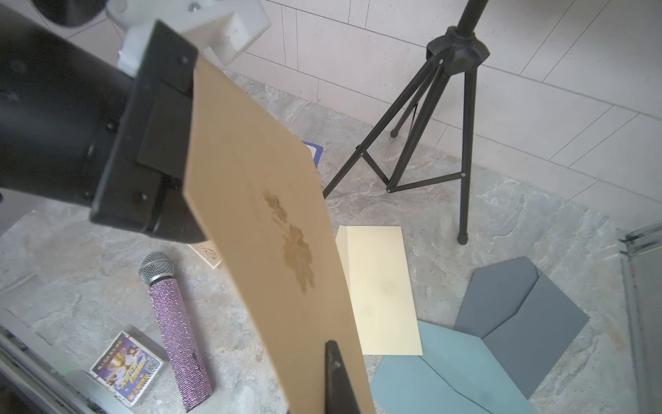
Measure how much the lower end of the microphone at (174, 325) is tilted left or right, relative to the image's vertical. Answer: right by 18 degrees
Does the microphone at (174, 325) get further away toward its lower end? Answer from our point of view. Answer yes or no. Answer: no
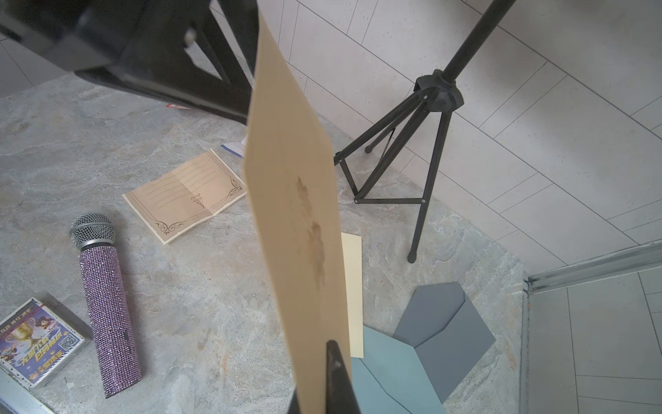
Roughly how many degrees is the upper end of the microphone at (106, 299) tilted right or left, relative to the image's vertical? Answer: left by 11 degrees
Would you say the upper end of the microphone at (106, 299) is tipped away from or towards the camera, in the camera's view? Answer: away
